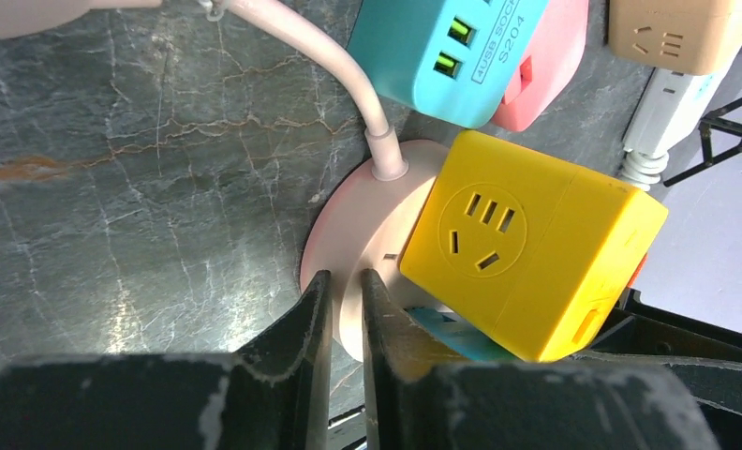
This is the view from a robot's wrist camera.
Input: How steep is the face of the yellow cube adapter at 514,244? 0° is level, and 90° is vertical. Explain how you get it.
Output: Normal (right, down, forward): [-0.63, -0.08, -0.77]
Up: [0.64, 0.50, -0.58]
Result: 89 deg
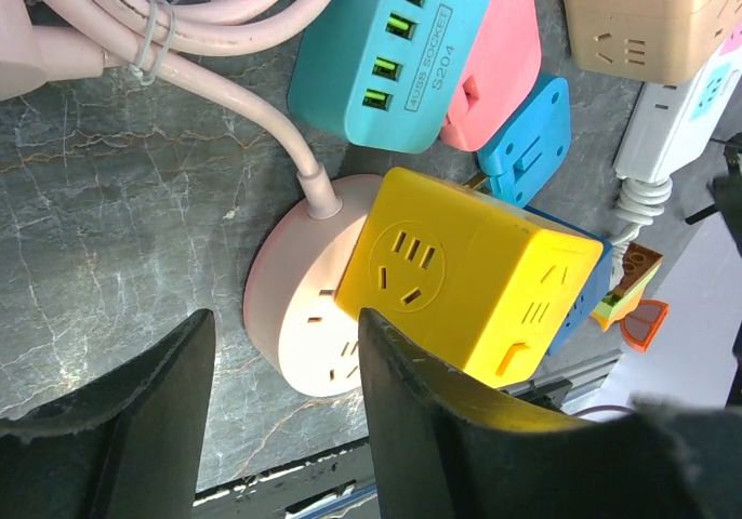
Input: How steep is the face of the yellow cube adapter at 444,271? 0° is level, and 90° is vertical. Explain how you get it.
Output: Normal (right, down, forward): [-0.62, -0.06, -0.78]
Up: [0.66, 0.47, -0.58]
Result: 89 deg
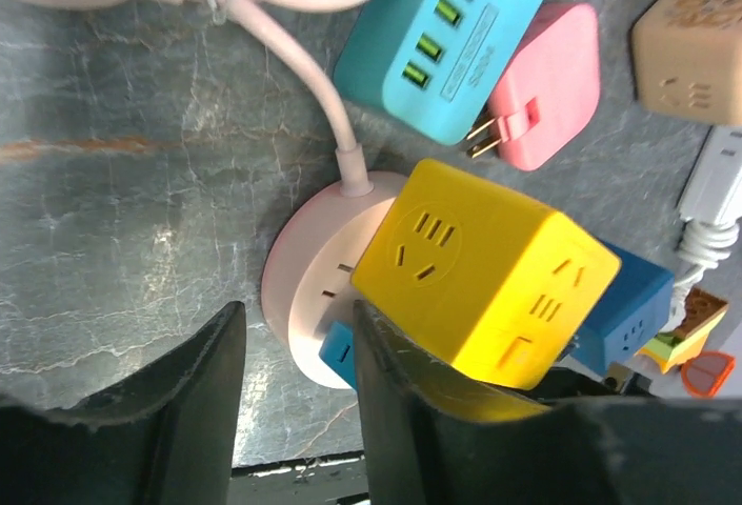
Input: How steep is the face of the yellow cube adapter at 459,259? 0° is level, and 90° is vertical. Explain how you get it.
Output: Normal (right, down, forward): [-0.60, -0.24, -0.76]
Up: [0.56, 0.46, -0.69]
Result: 85 deg
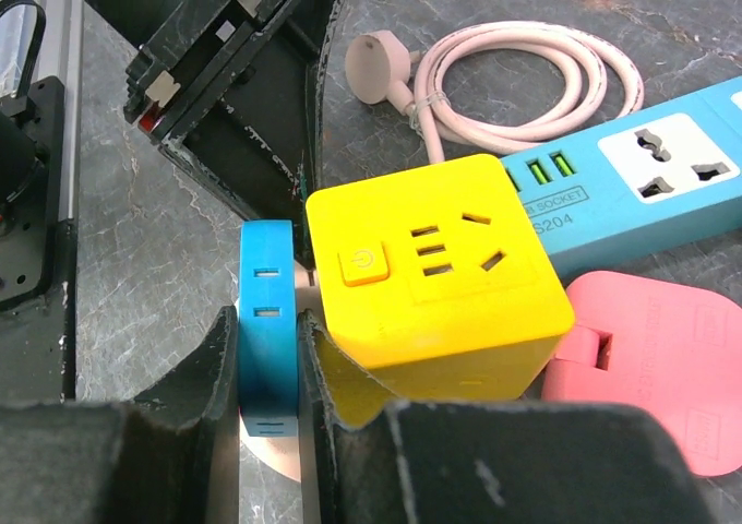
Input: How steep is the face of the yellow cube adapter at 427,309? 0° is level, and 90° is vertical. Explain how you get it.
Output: Normal (right, down, forward): [0.04, -0.41, -0.91]
Up: [-0.12, -0.46, -0.88]
Result: 9 deg
